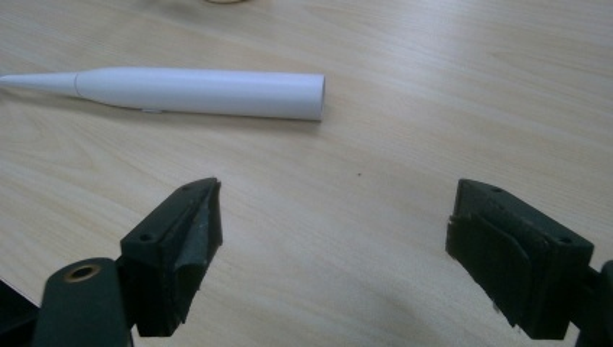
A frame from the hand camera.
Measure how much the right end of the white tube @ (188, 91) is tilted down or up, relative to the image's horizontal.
down by 3 deg
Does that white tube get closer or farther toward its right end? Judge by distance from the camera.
closer
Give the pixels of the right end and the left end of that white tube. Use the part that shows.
(324, 97) and (0, 81)
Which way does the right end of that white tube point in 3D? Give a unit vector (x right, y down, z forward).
x=0.99, y=0.08, z=-0.13
